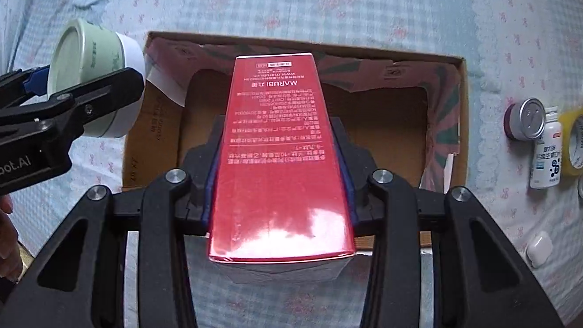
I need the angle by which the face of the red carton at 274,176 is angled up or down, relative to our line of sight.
34° up
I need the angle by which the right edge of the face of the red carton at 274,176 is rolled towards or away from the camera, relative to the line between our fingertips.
2° towards
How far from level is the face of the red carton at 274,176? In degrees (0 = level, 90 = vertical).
43°
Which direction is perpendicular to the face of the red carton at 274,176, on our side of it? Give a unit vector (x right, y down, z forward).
(0.01, -0.60, -0.80)
